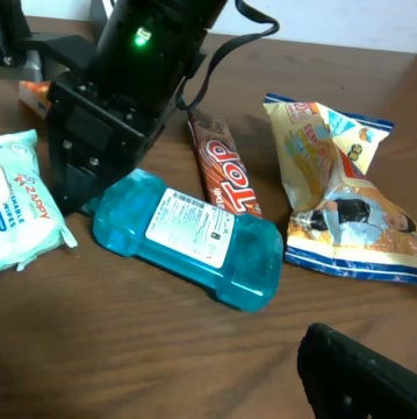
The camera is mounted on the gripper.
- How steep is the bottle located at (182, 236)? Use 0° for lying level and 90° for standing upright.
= 3°
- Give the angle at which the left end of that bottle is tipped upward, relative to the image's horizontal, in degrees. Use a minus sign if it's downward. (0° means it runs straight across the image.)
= 24
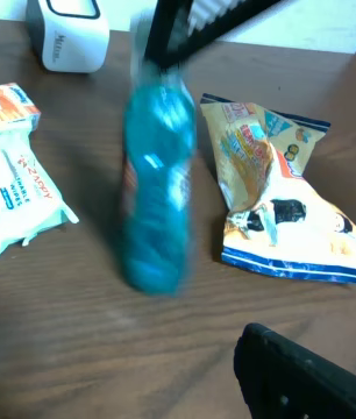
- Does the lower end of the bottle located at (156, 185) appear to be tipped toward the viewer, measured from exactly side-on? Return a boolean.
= false
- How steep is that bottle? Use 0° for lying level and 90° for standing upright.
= 65°
